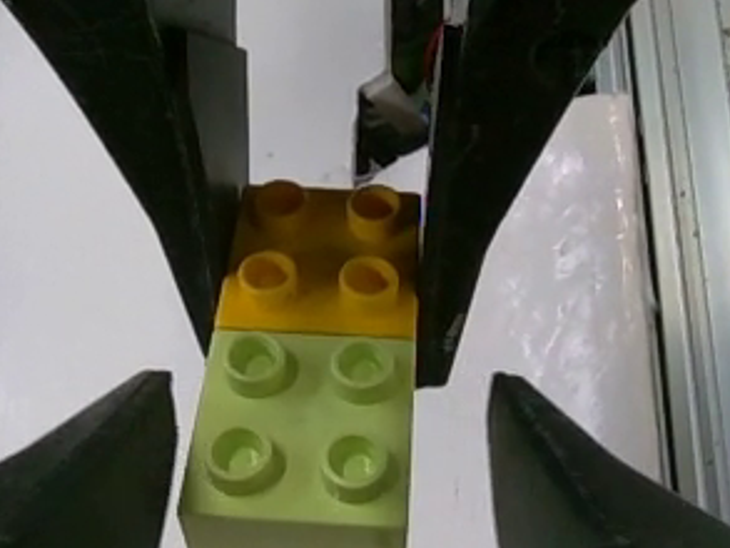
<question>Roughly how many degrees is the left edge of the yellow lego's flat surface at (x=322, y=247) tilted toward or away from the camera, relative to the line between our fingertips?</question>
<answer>1 degree toward</answer>
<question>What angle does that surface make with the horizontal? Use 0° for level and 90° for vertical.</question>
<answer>37 degrees</answer>
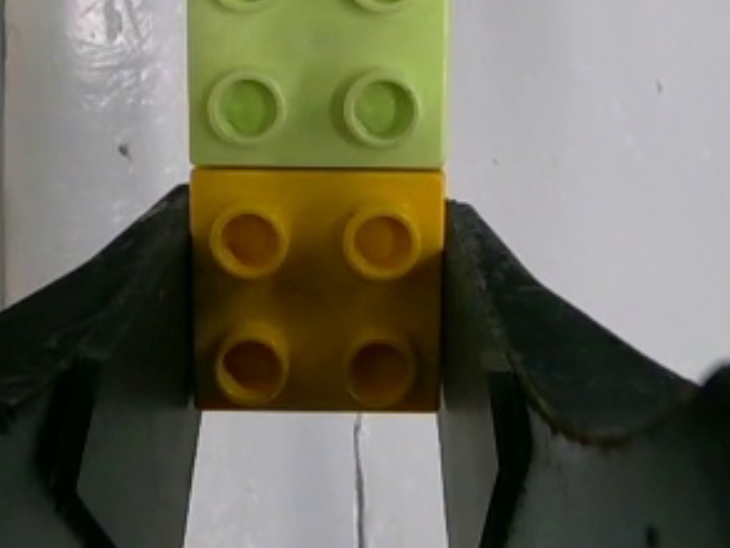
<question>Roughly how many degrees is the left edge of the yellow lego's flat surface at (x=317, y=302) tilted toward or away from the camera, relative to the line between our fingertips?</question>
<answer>0 degrees</answer>
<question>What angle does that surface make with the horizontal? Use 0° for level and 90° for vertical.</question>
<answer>38 degrees</answer>
